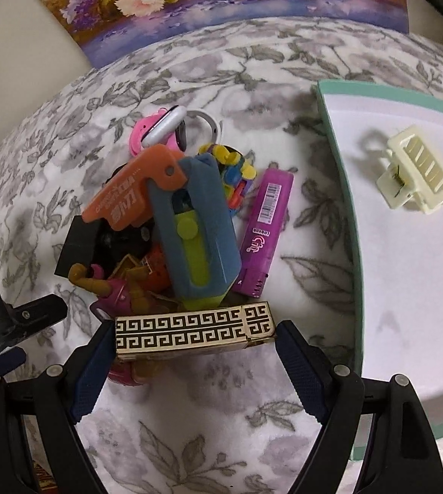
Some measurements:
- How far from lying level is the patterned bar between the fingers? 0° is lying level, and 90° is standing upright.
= 25°
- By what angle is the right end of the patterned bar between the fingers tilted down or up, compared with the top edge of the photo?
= 7° up
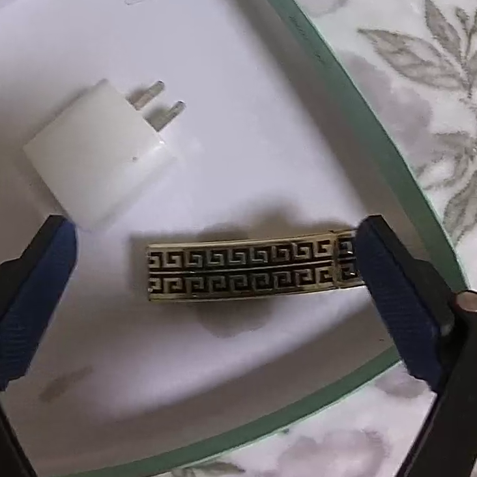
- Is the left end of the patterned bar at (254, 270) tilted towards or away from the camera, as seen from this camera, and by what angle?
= 2° towards the camera
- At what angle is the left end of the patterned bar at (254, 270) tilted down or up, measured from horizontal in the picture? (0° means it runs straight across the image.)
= 5° down
